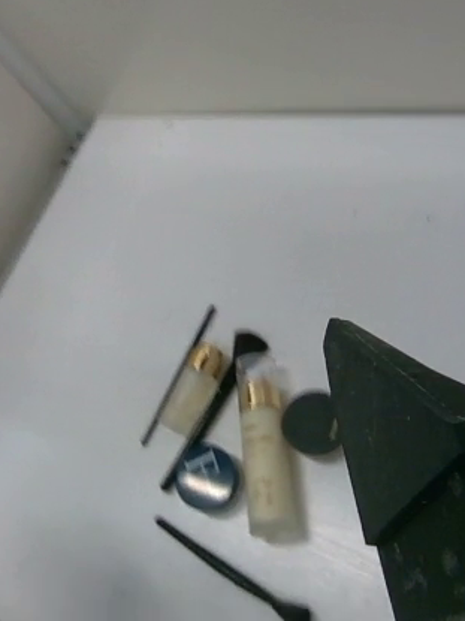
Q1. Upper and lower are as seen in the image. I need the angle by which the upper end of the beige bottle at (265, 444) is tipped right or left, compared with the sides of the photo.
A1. Left by 6 degrees

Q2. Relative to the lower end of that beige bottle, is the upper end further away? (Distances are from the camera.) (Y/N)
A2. Y

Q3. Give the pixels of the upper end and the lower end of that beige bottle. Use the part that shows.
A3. (255, 354) and (275, 542)

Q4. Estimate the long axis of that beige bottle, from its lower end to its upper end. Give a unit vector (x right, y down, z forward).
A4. [-0.07, -0.86, 0.51]

